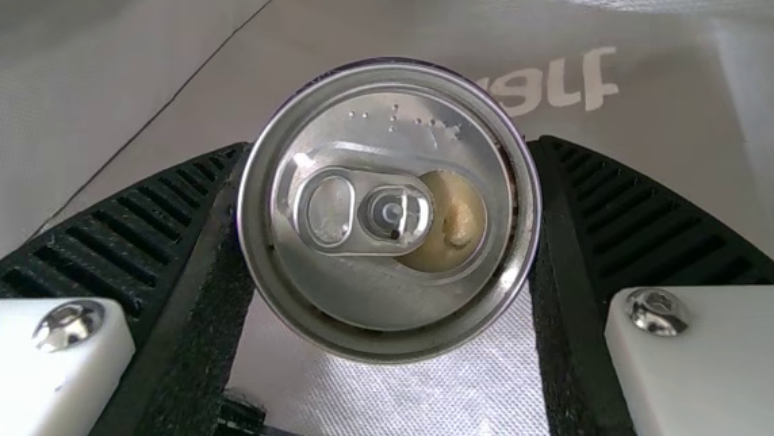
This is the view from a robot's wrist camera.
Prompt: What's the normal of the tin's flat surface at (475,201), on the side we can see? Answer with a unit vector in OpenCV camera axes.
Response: [-0.09, 0.06, -0.99]

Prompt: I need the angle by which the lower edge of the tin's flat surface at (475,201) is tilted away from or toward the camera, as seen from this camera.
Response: Away from the camera by 2°.

